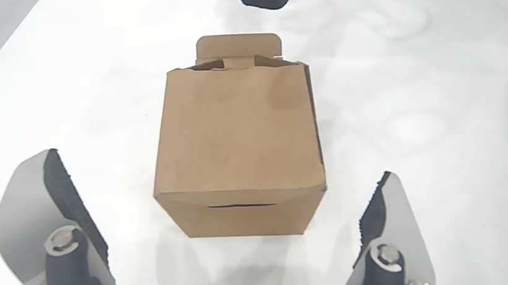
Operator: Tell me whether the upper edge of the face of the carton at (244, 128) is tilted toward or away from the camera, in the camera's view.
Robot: Away from the camera.
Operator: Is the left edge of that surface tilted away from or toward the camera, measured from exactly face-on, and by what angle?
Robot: 2° away from the camera.
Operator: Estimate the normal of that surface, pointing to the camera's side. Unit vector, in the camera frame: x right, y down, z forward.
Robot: [0.00, -0.50, -0.87]
